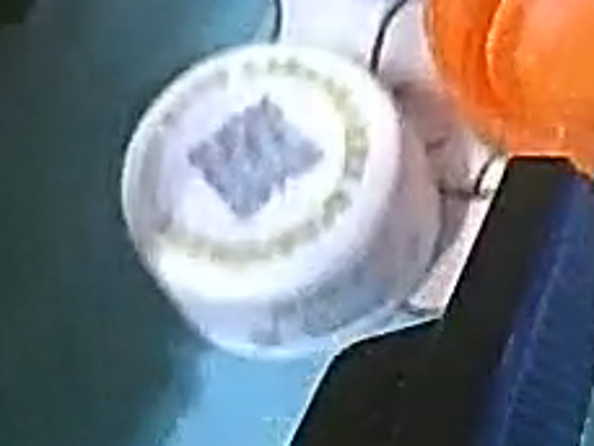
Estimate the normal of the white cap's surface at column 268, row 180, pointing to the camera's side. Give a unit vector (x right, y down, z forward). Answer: x=-0.31, y=-0.45, z=-0.84
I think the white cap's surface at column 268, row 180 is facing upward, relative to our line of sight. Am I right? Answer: Yes
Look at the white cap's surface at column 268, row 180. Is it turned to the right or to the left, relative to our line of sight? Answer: Left
